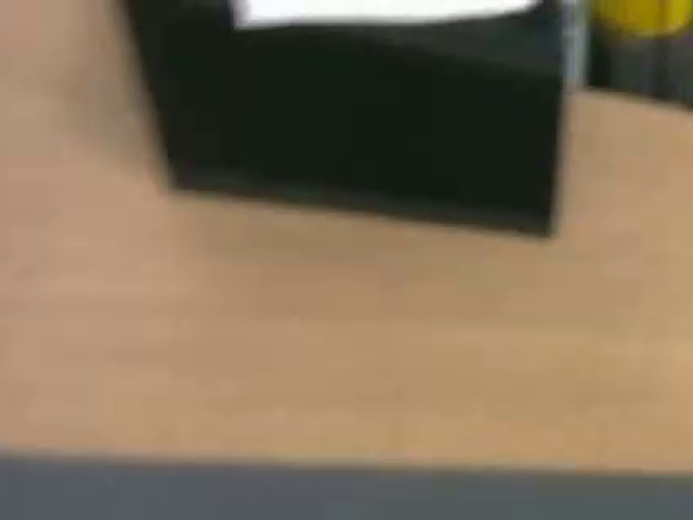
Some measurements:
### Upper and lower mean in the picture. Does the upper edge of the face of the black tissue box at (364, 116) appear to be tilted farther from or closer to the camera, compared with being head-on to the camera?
closer

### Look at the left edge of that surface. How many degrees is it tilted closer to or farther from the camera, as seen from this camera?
6° farther

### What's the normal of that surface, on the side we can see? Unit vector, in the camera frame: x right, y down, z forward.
x=-0.08, y=0.71, z=-0.70

